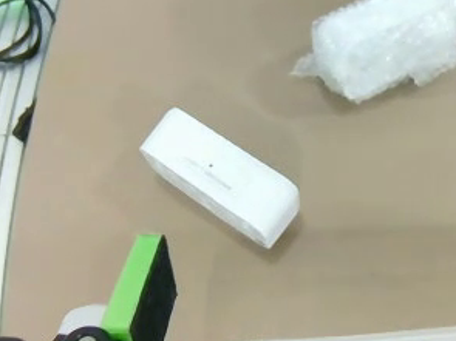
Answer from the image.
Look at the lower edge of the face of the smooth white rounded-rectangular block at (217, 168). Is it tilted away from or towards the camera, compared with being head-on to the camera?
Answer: Towards.
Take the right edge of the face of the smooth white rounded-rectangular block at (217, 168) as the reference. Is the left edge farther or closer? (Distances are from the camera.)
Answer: Farther.
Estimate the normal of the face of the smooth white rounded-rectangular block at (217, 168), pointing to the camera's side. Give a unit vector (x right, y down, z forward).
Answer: (-0.14, -0.36, -0.92)
